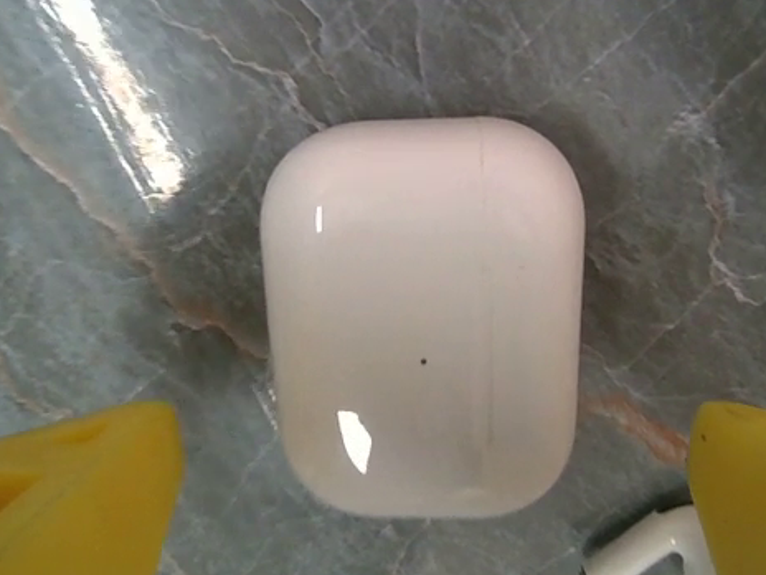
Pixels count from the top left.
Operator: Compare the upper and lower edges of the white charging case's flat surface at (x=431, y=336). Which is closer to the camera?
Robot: Upper.
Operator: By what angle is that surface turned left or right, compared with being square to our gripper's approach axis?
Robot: Right by 1 degree.
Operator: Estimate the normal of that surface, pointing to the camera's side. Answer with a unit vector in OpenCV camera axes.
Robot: x=-0.06, y=0.35, z=-0.93
